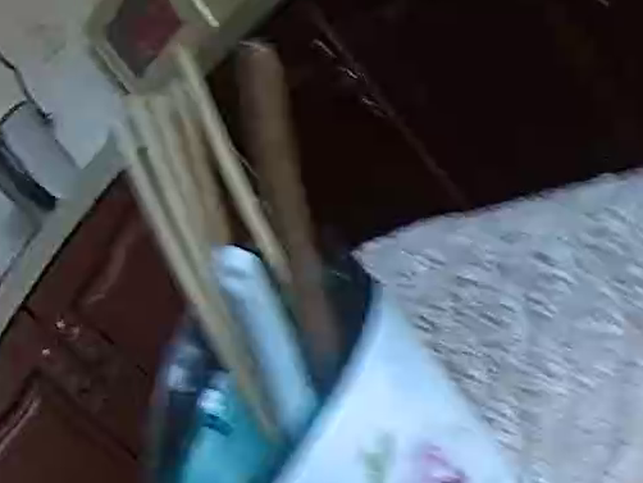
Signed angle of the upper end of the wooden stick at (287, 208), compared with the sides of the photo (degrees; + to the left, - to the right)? 14
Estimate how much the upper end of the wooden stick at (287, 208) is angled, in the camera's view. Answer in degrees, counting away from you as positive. -17
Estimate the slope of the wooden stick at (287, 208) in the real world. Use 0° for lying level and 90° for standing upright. 63°
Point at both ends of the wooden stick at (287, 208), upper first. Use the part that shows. (254, 40) and (335, 373)
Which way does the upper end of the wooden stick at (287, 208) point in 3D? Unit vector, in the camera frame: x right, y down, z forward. x=-0.28, y=-0.90, z=-0.33
